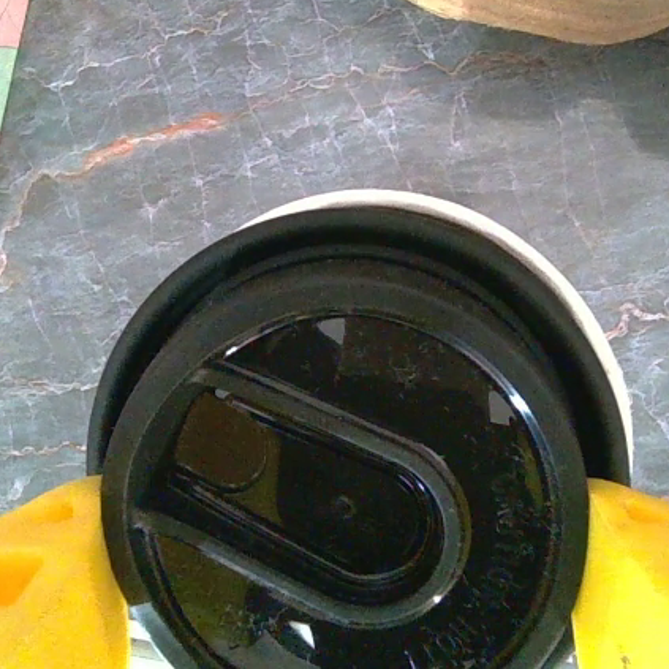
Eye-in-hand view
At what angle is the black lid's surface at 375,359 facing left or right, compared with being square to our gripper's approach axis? Left by 2°.
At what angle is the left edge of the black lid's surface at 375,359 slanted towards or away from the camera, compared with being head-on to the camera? 0°.
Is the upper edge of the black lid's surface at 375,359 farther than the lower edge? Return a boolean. False
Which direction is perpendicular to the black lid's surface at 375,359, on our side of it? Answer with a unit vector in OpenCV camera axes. (-0.06, 0.20, -0.98)
